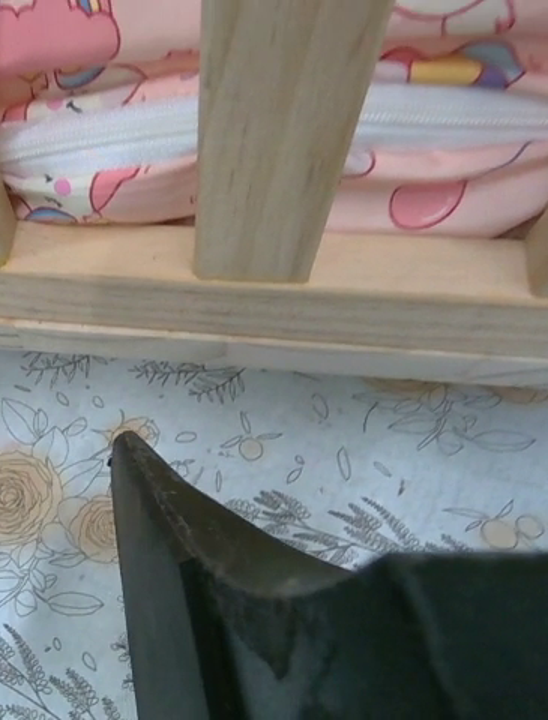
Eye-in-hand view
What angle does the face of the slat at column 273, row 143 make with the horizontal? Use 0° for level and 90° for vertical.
89°
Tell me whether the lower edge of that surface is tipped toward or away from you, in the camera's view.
away
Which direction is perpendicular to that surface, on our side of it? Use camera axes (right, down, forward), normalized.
x=0.00, y=0.88, z=-0.47
